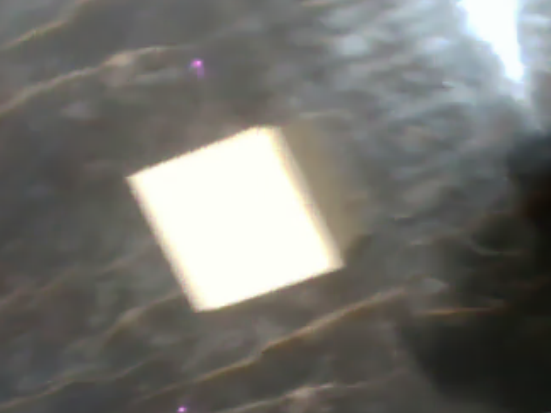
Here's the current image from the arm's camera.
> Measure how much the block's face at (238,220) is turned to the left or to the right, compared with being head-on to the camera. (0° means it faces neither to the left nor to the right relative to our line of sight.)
21 deg left.
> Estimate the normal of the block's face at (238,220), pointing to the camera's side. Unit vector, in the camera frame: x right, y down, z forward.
[-0.31, 0.20, -0.93]
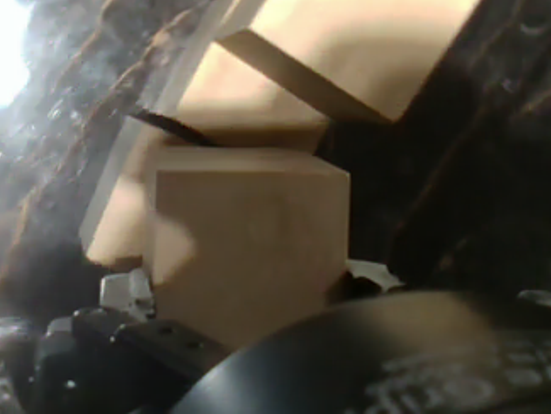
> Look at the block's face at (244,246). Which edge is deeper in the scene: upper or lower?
Lower.
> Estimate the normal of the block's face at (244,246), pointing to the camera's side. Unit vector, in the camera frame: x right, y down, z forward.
[0.17, 0.15, -0.97]
